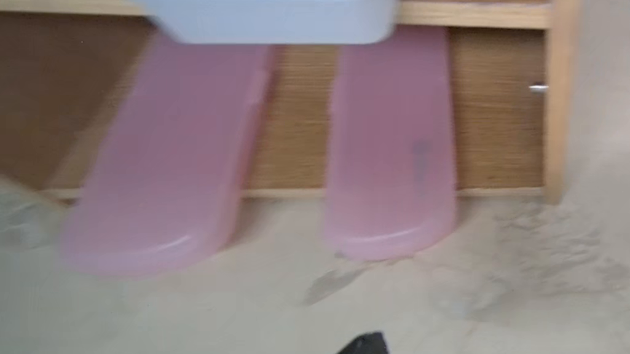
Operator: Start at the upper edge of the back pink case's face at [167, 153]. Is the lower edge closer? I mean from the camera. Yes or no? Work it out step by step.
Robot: Normal (right, down, forward): (-0.38, -0.47, -0.80)
Result: Yes.
